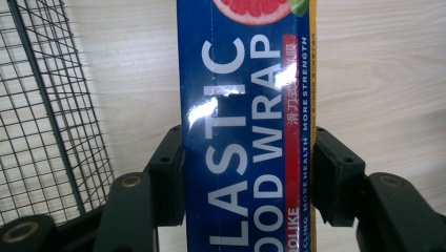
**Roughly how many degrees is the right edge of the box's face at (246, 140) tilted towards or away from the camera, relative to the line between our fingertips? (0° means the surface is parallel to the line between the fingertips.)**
Towards by 4 degrees.

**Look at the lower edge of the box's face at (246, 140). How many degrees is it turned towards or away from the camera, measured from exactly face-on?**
Away by 8 degrees.

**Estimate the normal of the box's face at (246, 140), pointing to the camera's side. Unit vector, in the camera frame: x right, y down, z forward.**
(-0.07, 0.07, -0.99)

